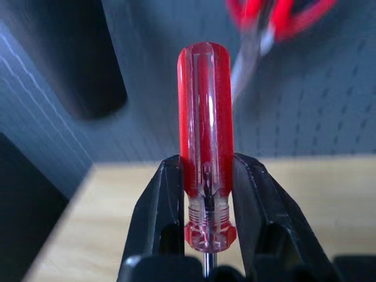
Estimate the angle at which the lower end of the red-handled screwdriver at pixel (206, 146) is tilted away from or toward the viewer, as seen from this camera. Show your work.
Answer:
Ends: lower (210, 252); upper (203, 42)
Axis, upper to lower (right, down, forward): x=0.03, y=1.00, z=-0.06
Result: 2 deg toward.
